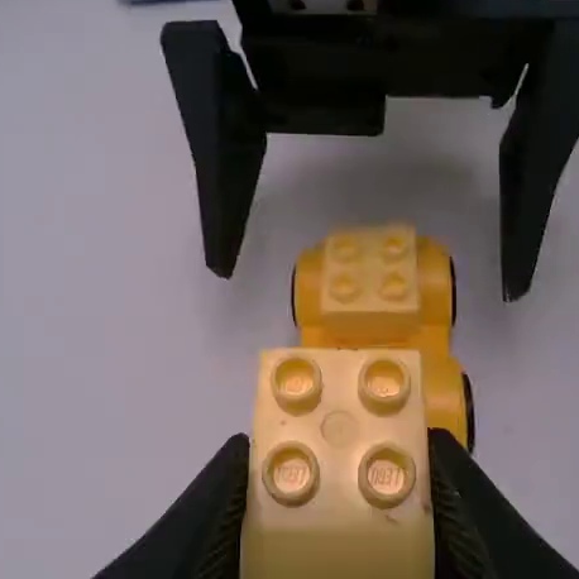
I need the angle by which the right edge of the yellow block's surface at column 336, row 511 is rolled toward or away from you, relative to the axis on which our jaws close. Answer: toward me by 3°
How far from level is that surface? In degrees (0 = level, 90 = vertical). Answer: 8°
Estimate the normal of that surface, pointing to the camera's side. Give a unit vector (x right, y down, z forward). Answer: [-0.14, -0.47, -0.87]
